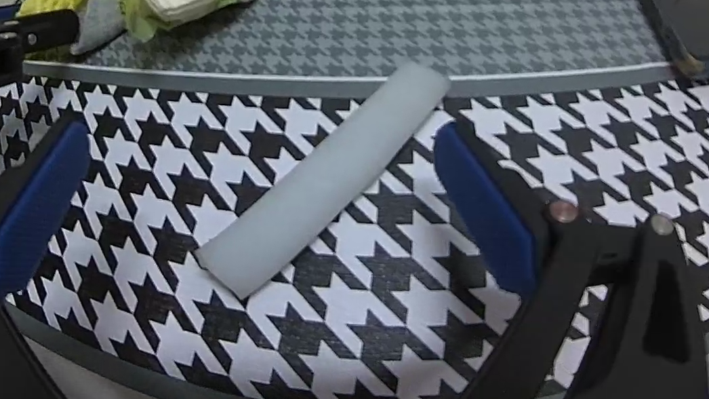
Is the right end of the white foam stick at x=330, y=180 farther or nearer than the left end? Farther.
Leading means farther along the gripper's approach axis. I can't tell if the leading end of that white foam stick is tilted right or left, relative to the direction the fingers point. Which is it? Right.
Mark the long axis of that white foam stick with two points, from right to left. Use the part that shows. x=436, y=68 and x=213, y=278
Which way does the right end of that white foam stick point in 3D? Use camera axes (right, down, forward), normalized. x=0.67, y=-0.69, z=0.28
